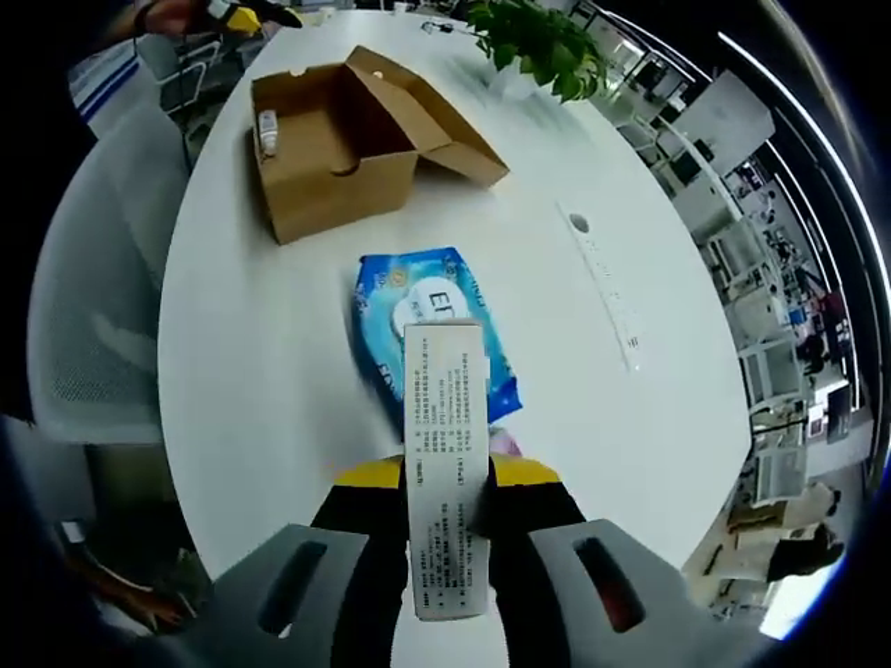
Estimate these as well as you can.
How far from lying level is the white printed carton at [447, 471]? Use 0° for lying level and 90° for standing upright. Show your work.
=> Ends: upper [444, 318]; lower [451, 620]
Axis, lower to upper (right, down, forward): x=-0.02, y=-0.95, z=0.32
Up: x=0.28, y=-0.31, z=-0.91
Result: 1 deg.
